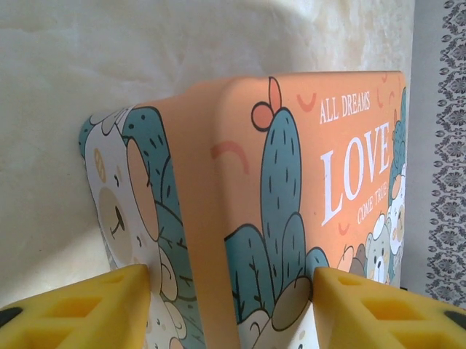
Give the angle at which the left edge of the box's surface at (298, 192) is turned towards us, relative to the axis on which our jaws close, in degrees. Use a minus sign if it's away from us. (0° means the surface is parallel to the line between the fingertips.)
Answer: 48
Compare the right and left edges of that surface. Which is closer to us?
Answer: left
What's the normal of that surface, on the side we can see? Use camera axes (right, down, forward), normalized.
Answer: [0.75, 0.05, -0.66]
